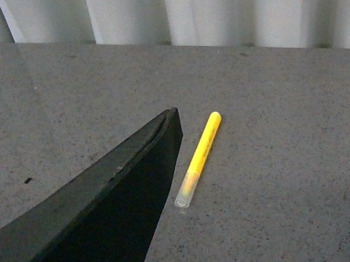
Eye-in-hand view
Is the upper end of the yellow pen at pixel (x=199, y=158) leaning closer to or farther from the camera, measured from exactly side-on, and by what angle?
farther by 34°
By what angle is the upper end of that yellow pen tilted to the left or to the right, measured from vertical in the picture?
right by 22°
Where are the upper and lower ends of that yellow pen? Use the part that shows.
(x=217, y=112) and (x=179, y=208)
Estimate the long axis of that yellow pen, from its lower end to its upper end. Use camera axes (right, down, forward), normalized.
(0.34, -0.74, 0.58)
